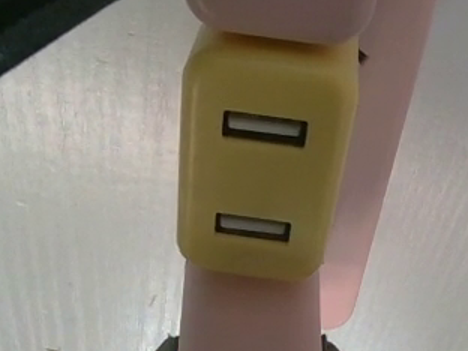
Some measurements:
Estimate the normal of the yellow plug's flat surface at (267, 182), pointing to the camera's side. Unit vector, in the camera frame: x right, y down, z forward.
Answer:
(-0.10, 0.51, -0.85)
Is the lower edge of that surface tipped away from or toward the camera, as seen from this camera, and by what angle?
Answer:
31° away
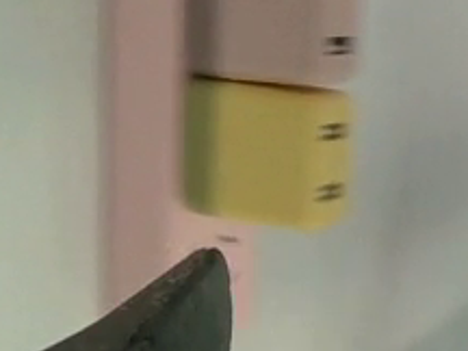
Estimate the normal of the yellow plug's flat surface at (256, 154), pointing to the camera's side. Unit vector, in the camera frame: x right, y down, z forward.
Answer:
(-0.52, 0.16, -0.84)
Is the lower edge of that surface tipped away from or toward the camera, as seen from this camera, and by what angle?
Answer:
10° away
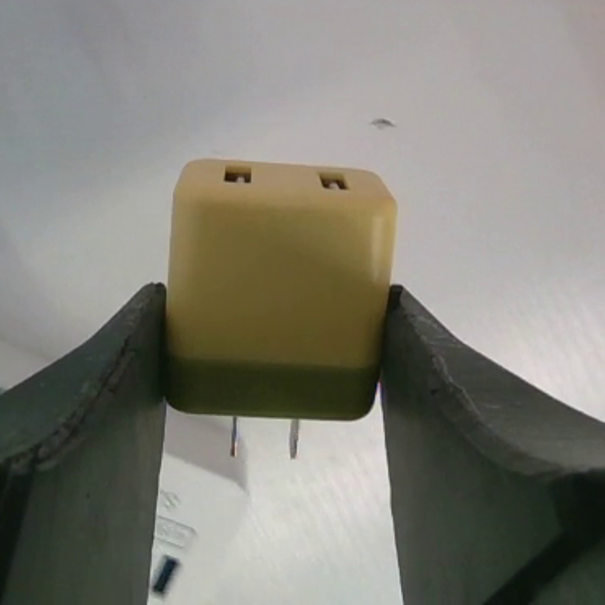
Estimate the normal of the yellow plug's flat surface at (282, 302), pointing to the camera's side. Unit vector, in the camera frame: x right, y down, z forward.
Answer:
(0.04, 0.37, -0.93)
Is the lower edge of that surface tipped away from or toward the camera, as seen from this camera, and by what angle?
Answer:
22° away
